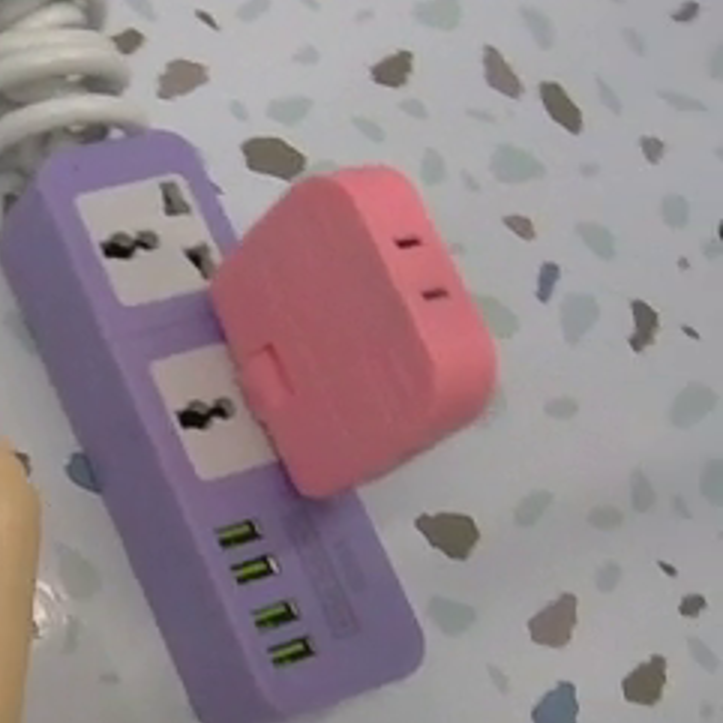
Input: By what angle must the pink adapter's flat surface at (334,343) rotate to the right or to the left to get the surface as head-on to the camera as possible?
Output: Turn it to the right by 47 degrees.
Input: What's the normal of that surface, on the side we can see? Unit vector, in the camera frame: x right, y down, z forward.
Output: (-0.71, 0.15, -0.68)
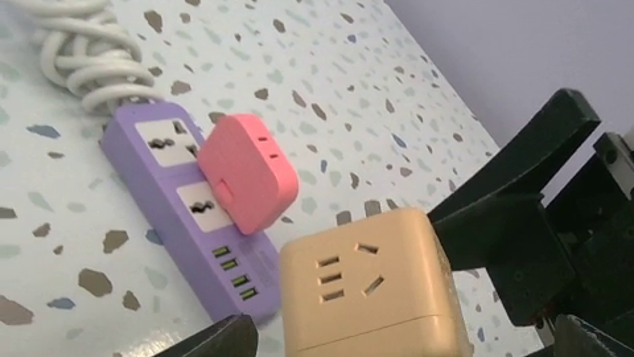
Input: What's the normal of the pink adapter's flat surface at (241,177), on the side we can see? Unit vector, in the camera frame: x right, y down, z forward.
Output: (-0.67, 0.16, -0.73)
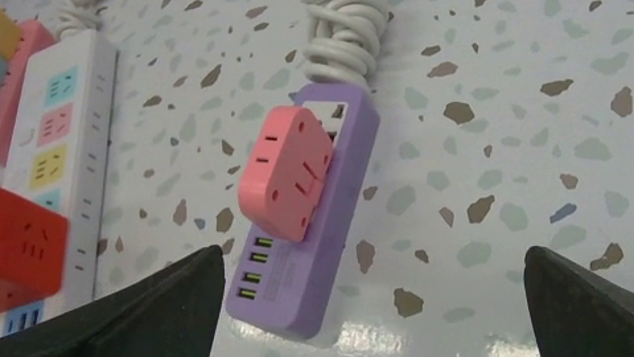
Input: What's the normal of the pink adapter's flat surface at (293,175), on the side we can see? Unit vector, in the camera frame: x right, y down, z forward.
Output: (0.87, 0.12, -0.48)
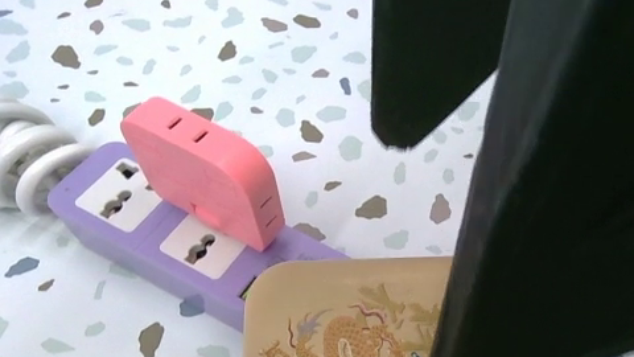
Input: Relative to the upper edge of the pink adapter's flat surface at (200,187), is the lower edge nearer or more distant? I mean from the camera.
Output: More distant.
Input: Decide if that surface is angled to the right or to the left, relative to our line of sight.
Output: To the left.
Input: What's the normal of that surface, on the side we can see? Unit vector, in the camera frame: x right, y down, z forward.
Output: (-0.58, 0.63, -0.52)
